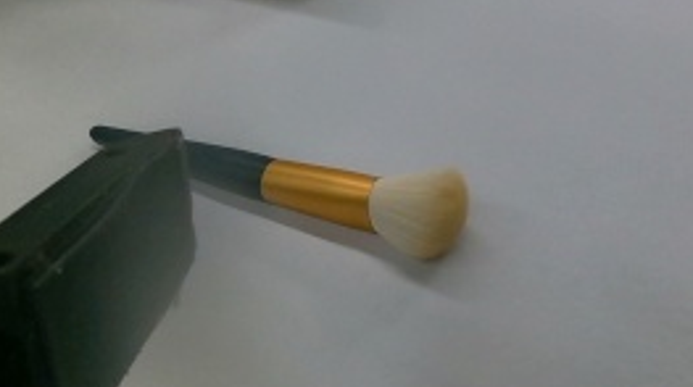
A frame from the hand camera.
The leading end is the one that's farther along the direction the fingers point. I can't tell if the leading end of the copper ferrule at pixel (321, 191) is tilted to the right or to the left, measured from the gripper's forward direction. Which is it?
to the left
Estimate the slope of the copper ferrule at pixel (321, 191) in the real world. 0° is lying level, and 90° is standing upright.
2 degrees
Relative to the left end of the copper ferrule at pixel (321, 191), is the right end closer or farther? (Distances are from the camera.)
closer
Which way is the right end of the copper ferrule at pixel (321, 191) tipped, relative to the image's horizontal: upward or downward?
downward
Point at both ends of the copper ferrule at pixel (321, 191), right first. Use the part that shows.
(379, 206) and (262, 177)
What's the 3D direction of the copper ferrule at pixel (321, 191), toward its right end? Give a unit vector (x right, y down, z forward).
x=0.87, y=0.22, z=-0.44
